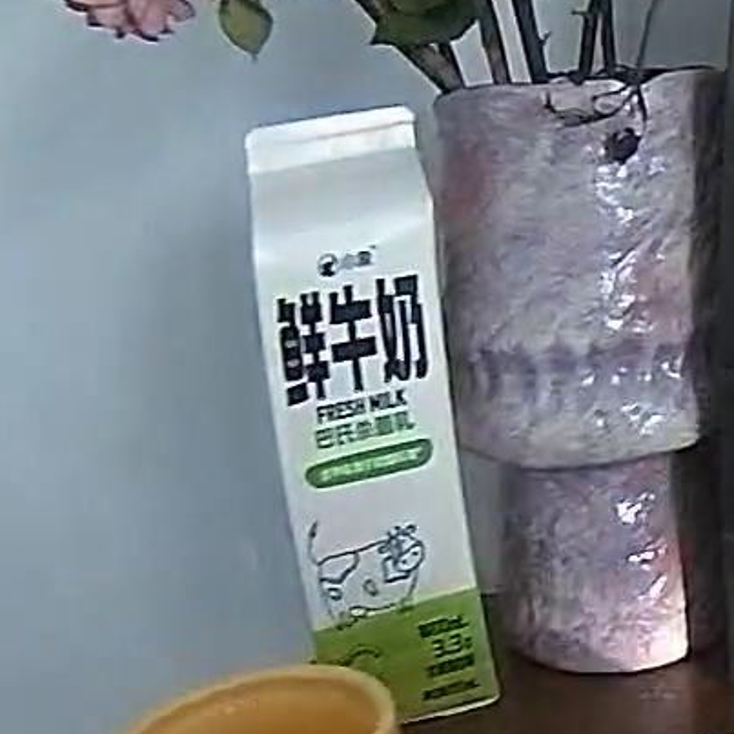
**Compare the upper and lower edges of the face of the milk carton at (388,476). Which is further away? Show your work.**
Normal (right, down, forward): (0.12, 0.15, -0.98)
Result: Lower

